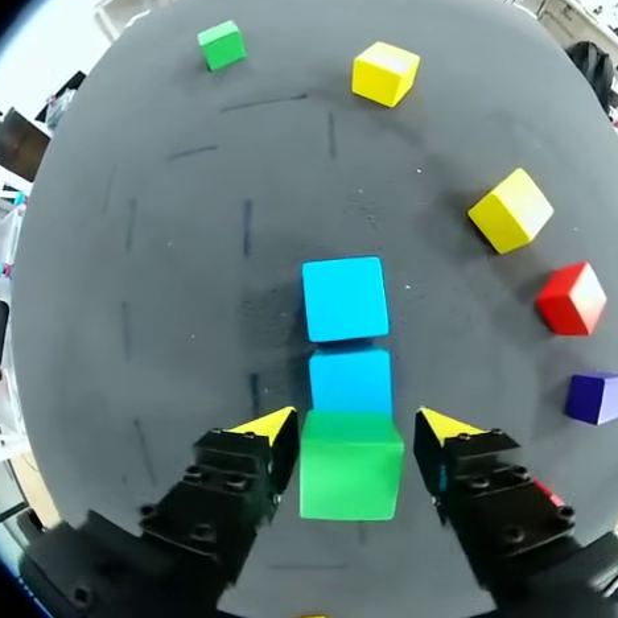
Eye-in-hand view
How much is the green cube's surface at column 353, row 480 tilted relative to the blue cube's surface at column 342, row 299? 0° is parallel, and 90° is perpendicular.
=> 0 degrees
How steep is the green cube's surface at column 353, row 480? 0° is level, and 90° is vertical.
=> 1 degree
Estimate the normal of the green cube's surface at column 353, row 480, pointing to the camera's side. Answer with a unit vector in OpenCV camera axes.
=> [-0.10, -0.07, -0.99]
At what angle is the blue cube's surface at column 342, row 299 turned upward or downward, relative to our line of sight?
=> 6 degrees up
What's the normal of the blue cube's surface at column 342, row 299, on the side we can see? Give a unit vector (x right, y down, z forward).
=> [-0.10, -0.07, -0.99]
